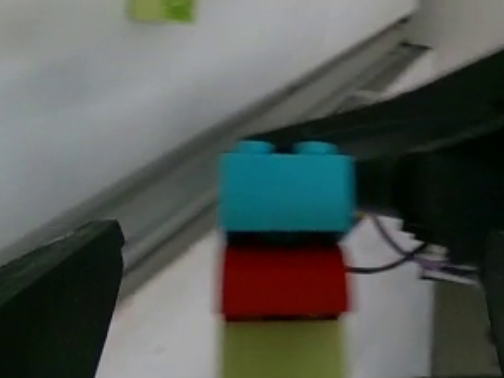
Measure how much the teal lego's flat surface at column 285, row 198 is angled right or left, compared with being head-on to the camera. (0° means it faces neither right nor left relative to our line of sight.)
left by 3 deg
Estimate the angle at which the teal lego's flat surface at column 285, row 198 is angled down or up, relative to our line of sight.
up by 6 deg
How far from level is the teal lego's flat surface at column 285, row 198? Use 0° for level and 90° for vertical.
67 deg
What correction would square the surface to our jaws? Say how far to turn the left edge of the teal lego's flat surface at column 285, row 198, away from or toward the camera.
turn it away from the camera by 1 deg
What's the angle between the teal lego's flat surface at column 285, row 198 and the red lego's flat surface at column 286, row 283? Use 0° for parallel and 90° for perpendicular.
13 deg
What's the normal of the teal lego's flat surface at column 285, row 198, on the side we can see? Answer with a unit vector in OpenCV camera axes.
[-0.10, -0.12, -0.99]
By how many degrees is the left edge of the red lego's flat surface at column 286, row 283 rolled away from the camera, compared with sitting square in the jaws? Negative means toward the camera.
-3
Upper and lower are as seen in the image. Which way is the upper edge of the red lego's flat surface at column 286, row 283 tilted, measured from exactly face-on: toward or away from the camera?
away
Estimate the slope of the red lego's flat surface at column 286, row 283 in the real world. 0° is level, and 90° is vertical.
67 deg
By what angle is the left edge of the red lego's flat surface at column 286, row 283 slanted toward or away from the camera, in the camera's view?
0 deg
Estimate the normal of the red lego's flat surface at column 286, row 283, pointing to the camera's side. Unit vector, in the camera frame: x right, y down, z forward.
[-0.05, -0.33, -0.94]
